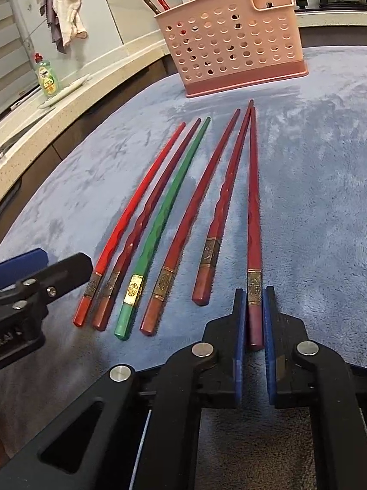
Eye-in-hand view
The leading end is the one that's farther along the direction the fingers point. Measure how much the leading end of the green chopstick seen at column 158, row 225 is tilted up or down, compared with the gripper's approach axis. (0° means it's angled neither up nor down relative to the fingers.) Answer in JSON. {"direction": "up", "degrees": 34}
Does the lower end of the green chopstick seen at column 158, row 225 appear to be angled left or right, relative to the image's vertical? left
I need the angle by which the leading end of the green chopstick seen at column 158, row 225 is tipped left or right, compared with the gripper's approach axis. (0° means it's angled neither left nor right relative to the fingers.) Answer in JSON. {"direction": "right", "degrees": 5}
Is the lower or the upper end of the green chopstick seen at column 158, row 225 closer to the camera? lower
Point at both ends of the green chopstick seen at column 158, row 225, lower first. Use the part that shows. column 119, row 339 and column 209, row 117
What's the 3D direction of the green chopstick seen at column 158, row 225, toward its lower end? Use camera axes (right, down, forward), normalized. x=-0.24, y=0.78, z=-0.57
